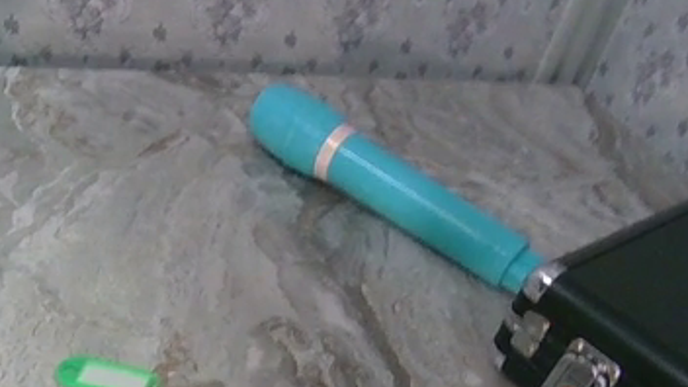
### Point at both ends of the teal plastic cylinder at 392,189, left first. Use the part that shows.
254,102 and 529,277

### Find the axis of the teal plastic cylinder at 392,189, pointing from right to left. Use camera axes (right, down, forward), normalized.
(-0.78, -0.50, 0.37)

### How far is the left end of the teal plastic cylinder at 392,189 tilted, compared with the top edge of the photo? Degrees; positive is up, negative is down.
33

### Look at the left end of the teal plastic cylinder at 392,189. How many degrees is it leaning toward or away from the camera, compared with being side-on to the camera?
20 degrees away

